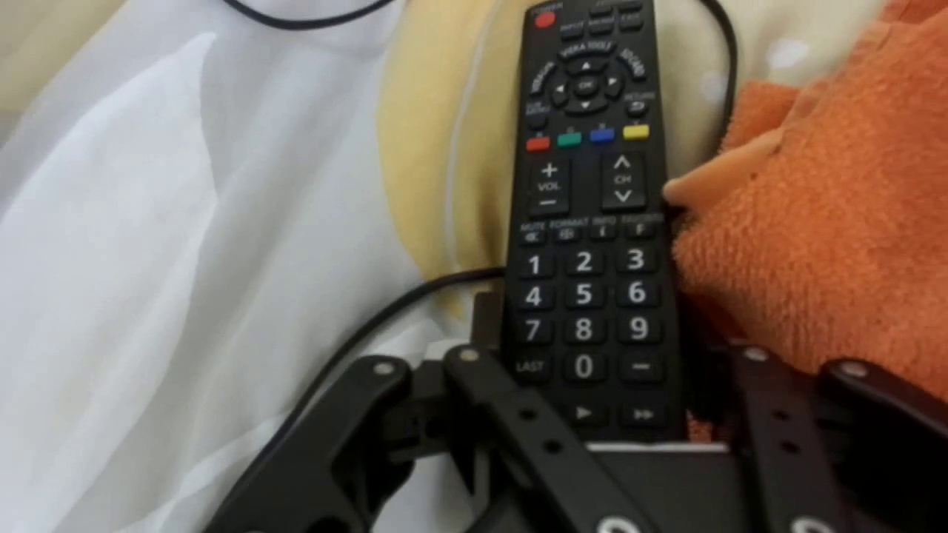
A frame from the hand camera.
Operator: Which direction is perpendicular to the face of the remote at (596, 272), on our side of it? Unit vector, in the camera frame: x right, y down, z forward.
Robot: (-0.24, -0.39, -0.89)
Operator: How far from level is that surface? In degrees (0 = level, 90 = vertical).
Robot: 12°.
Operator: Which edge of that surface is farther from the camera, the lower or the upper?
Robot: The upper edge.
